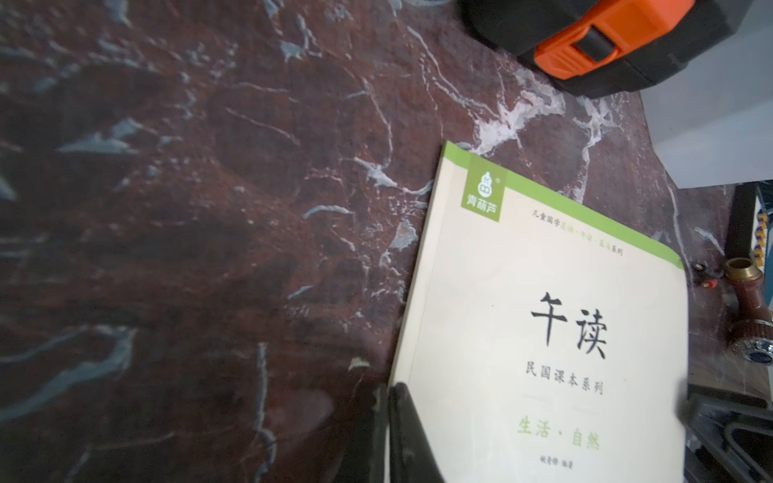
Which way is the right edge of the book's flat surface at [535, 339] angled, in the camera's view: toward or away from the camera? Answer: Away
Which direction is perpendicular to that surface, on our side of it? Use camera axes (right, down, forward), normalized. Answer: (0.35, -0.15, -0.93)
